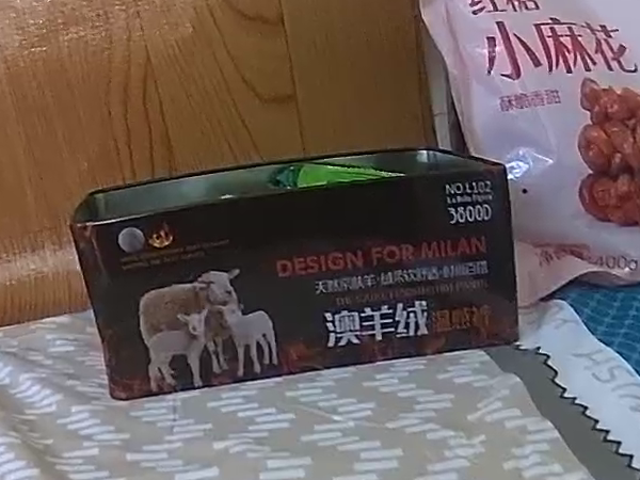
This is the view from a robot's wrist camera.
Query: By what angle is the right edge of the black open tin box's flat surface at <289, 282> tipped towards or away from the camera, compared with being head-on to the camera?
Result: Away by 11 deg
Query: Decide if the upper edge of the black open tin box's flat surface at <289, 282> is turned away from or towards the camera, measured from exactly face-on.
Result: Towards
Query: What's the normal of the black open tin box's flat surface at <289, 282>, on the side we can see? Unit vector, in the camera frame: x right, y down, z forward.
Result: (0.22, 0.18, -0.96)
